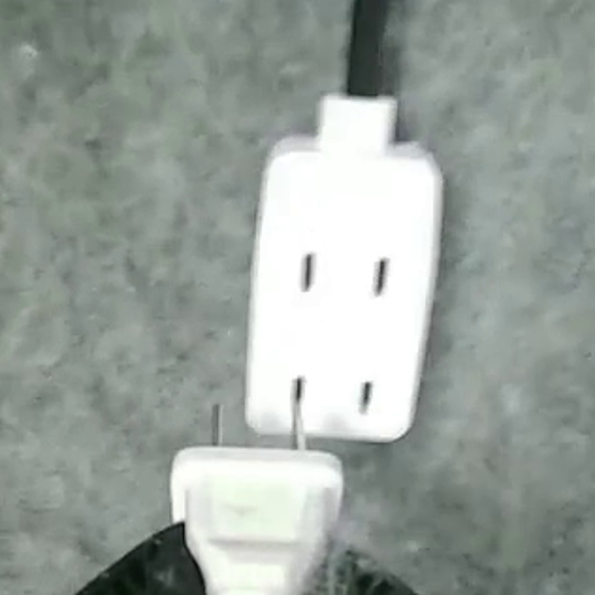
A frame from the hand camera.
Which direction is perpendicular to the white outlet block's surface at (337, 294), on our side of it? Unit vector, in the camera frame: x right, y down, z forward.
x=-0.04, y=0.30, z=-0.95
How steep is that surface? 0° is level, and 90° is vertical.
7°
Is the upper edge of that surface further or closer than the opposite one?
closer
